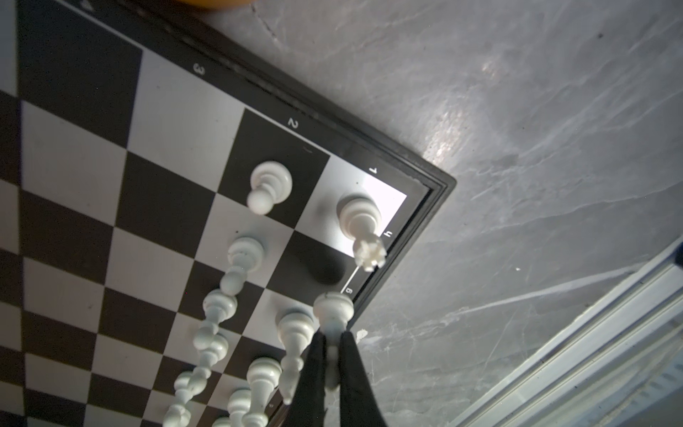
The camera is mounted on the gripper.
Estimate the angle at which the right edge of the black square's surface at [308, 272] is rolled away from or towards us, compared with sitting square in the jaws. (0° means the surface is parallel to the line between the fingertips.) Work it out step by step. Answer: Normal (right, down, forward): (0.04, 0.43, -0.90)
Line between the fingertips: (1.00, 0.00, 0.05)
Result: 0 degrees.
